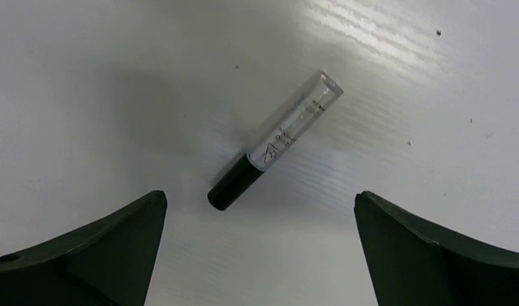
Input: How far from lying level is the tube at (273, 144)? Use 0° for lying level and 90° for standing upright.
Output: 2 deg.
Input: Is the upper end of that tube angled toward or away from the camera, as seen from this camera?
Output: Toward the camera.
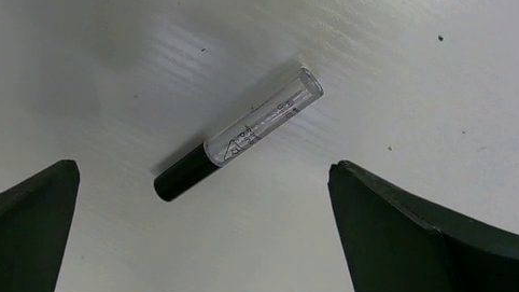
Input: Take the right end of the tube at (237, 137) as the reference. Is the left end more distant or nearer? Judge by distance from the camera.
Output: More distant.
